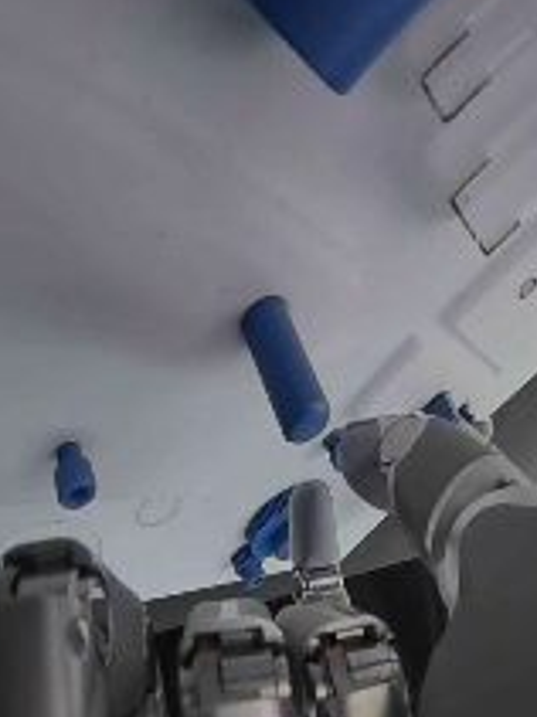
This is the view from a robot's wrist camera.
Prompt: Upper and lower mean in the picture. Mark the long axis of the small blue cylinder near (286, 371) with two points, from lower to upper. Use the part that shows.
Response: (314, 438) and (258, 303)

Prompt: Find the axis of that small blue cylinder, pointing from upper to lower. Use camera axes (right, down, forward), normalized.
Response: (0.37, 0.74, -0.56)

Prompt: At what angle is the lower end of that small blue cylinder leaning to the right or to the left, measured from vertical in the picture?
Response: 22 degrees to the right

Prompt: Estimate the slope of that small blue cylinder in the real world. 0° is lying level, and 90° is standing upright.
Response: 87 degrees

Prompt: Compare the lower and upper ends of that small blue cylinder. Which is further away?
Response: The upper end

